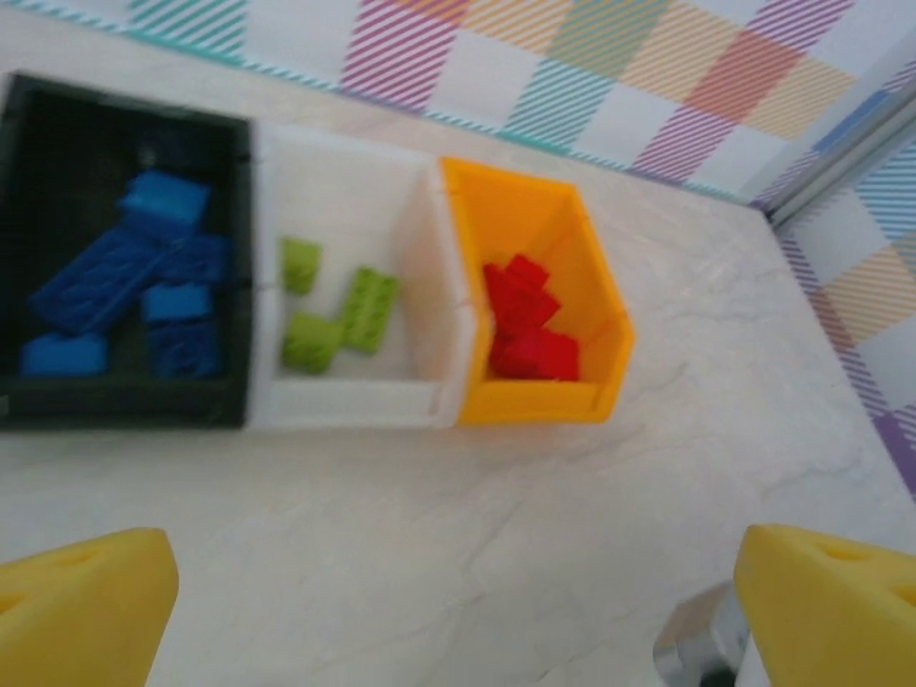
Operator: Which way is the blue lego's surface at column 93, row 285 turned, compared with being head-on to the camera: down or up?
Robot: Up
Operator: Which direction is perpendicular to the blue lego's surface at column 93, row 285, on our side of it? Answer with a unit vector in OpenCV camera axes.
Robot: (0.43, -0.48, -0.77)
